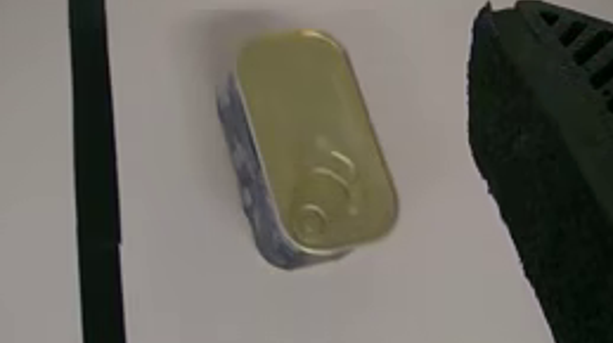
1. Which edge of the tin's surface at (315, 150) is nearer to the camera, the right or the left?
left
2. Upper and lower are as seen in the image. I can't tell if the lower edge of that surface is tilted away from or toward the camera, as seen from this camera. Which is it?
toward
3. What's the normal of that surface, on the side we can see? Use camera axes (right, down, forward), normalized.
[0.28, -0.28, -0.92]
